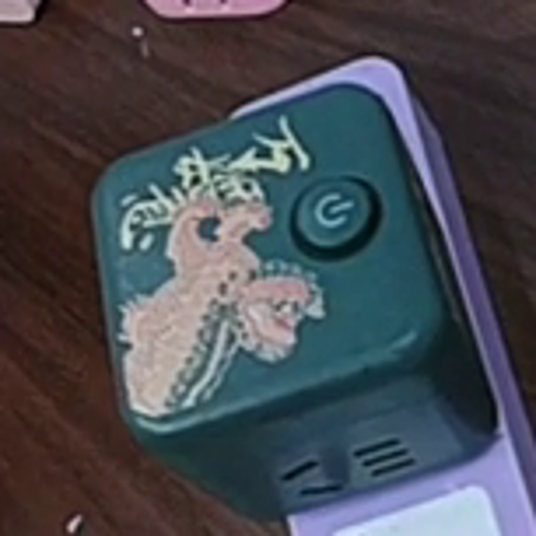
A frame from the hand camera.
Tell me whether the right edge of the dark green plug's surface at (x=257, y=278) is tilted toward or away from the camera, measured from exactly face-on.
Toward
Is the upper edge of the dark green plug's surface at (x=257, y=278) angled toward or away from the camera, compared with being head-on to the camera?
Away
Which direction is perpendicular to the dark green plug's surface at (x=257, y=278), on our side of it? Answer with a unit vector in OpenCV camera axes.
[-0.31, -0.42, -0.85]
